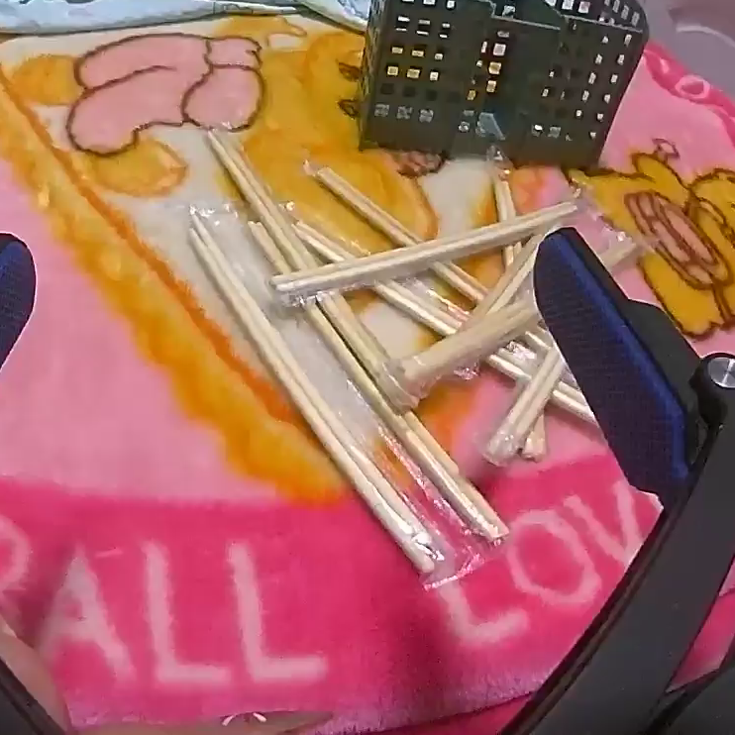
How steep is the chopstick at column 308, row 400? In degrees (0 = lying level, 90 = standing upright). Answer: 2°.
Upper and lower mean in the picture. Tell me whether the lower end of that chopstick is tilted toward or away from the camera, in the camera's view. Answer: Toward.
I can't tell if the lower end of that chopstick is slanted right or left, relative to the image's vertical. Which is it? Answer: Right.
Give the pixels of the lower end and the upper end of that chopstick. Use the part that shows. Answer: column 436, row 568 and column 188, row 220
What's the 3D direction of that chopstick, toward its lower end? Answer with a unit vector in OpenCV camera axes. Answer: [0.57, 0.72, -0.41]
